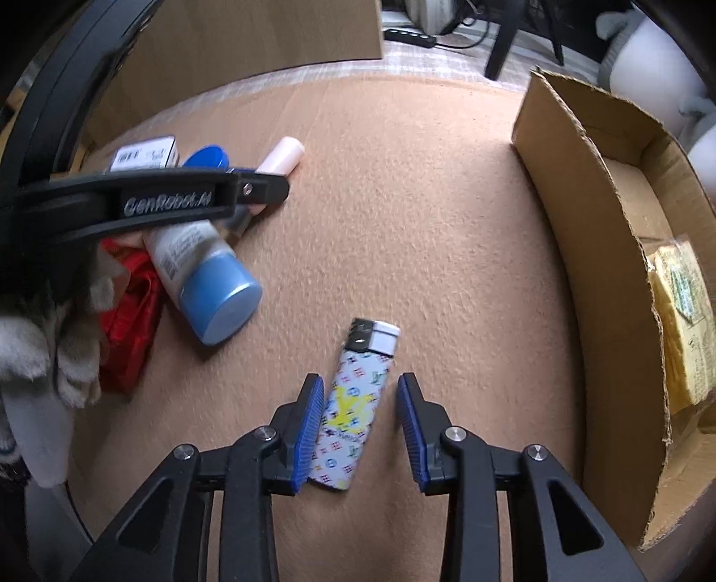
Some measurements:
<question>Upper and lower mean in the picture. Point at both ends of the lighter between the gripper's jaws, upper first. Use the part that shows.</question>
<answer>380,320 and 324,487</answer>
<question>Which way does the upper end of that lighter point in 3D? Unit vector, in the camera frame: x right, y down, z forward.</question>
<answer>x=0.31, y=-0.91, z=0.28</answer>
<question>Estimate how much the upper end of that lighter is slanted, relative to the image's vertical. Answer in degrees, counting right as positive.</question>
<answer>18</answer>
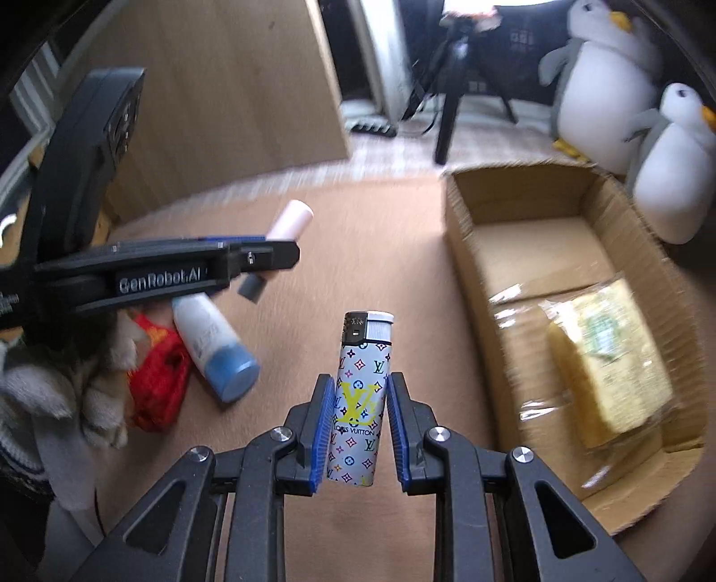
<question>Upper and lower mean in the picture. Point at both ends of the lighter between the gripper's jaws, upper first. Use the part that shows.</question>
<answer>370,310 and 349,484</answer>
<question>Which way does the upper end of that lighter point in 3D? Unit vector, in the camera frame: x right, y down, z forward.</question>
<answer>x=0.12, y=-0.89, z=0.43</answer>
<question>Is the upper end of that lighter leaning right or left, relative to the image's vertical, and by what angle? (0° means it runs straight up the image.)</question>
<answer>right by 7 degrees</answer>
